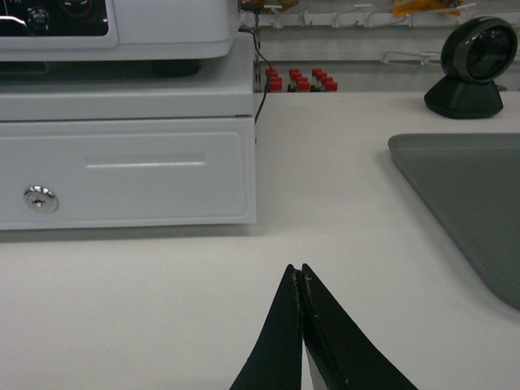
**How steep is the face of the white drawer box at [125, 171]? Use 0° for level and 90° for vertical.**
89 deg.

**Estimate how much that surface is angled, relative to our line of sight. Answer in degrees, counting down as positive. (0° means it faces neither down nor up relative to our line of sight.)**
26

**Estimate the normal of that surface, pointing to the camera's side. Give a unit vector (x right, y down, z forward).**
(0.08, 0.49, -0.87)

